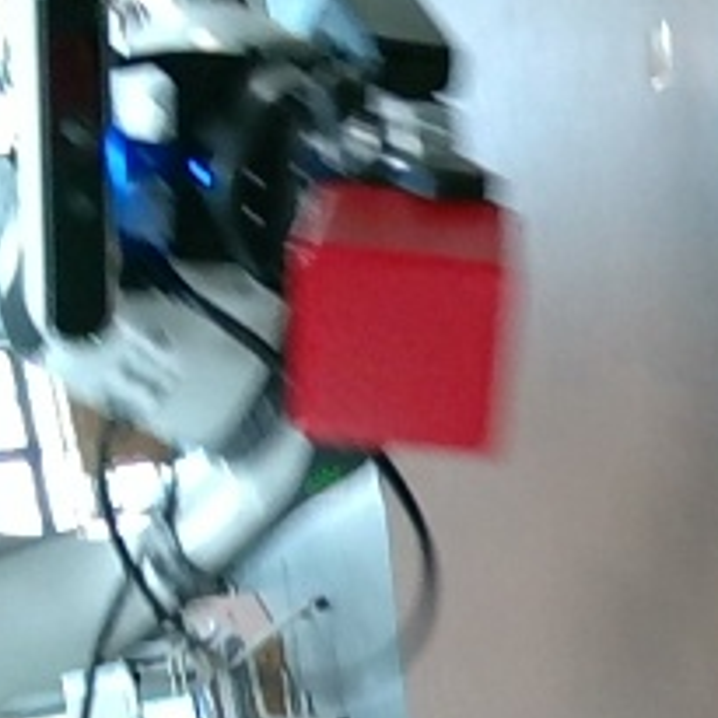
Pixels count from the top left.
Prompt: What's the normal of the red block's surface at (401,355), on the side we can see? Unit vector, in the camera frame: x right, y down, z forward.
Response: (-0.13, 0.31, -0.94)

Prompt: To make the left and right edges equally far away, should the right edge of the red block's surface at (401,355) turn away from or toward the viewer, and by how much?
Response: turn it away from the viewer by 6°

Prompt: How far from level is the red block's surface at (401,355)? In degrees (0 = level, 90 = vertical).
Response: 68°

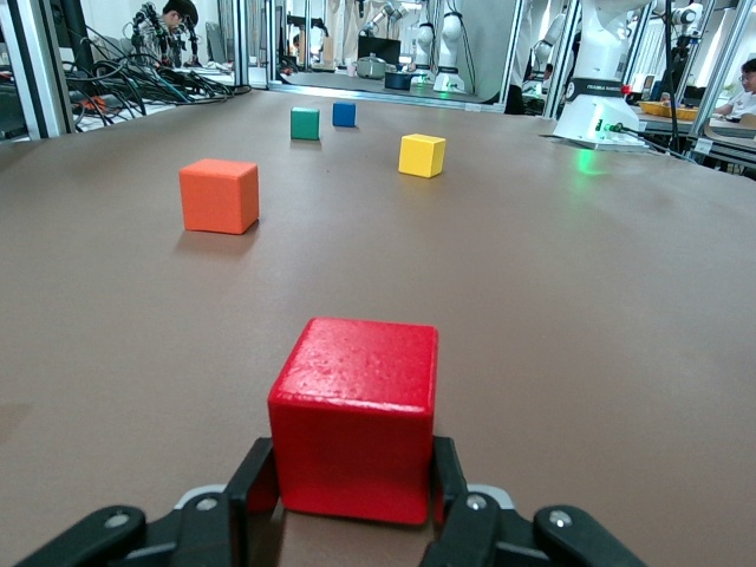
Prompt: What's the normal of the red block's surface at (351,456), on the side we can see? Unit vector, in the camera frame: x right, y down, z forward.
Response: (-0.12, 0.41, -0.91)

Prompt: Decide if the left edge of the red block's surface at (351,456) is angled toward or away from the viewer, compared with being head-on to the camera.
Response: away

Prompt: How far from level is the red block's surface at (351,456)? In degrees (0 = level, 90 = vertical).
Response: 89°

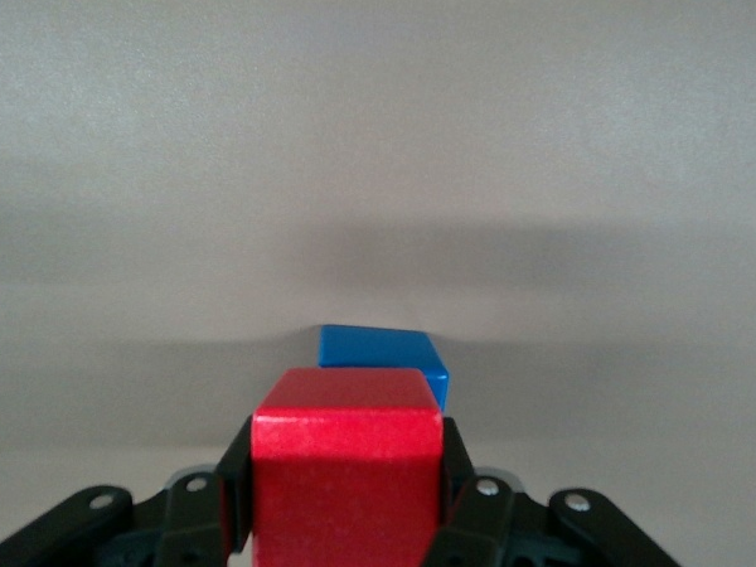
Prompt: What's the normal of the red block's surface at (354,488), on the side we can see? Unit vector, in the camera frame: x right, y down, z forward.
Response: (0.00, 0.04, -1.00)

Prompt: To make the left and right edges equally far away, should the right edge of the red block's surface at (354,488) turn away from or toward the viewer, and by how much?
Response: turn it away from the viewer by 3°

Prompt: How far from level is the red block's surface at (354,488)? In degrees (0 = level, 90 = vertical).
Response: 12°

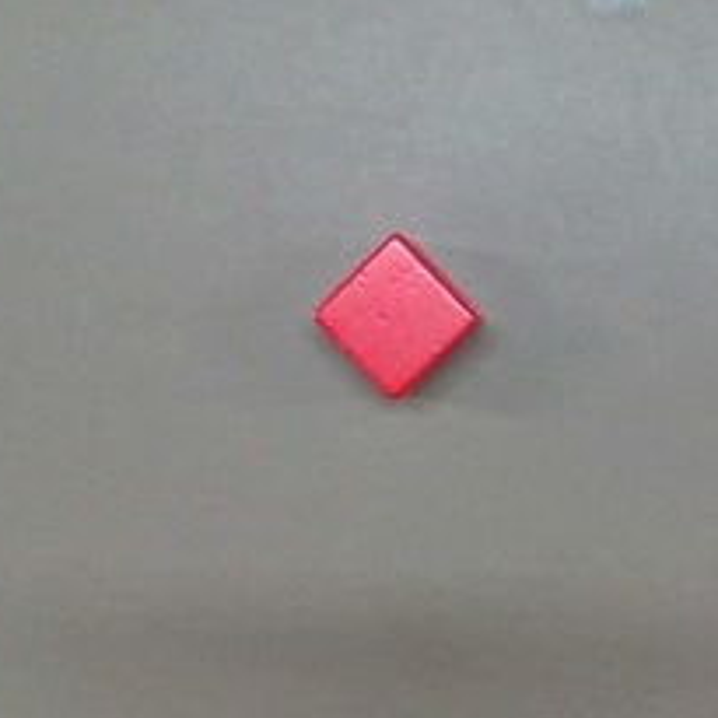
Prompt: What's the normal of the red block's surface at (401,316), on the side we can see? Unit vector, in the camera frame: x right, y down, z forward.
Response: (-0.16, 0.12, -0.98)

